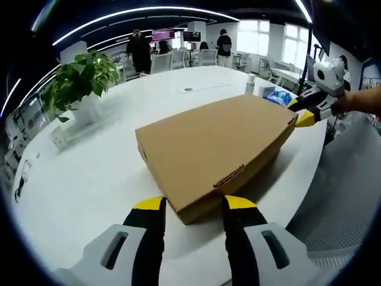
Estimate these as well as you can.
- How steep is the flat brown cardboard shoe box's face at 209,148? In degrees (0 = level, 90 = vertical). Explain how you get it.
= Normal (right, down, forward): (-0.08, -0.75, -0.66)
Up: (-0.05, -0.72, -0.69)
Result: 3 deg
